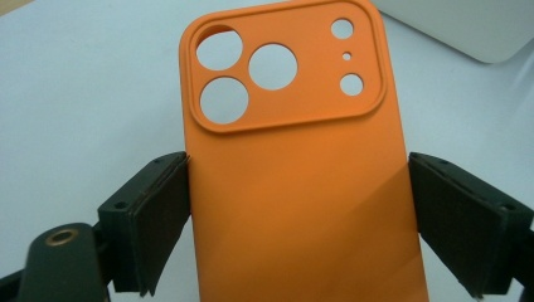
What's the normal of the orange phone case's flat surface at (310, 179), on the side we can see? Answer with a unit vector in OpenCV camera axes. x=-0.07, y=-0.01, z=-1.00
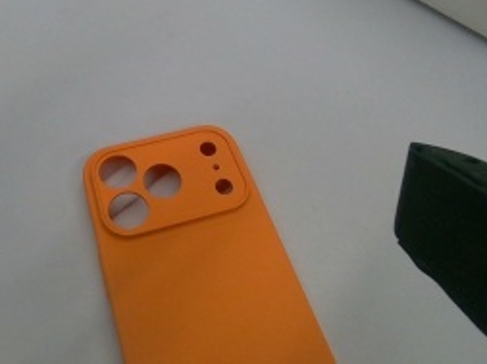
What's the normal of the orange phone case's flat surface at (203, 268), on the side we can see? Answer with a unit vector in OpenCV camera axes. x=0.22, y=-0.40, z=-0.89
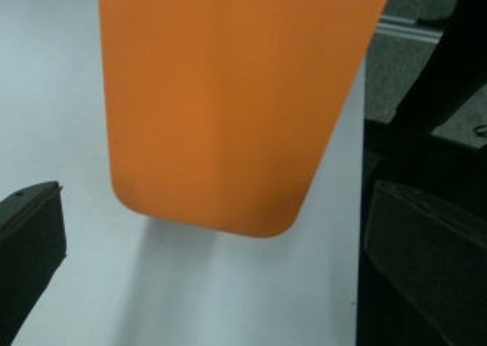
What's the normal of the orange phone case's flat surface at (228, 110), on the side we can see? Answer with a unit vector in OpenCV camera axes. x=-0.04, y=0.59, z=-0.81
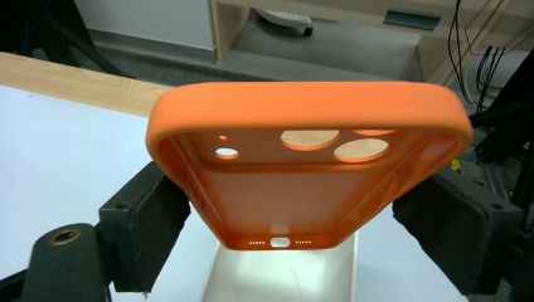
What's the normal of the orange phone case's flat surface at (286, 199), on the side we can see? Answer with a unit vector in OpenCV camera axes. x=0.01, y=0.87, z=-0.50
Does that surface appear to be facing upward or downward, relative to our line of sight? Down.
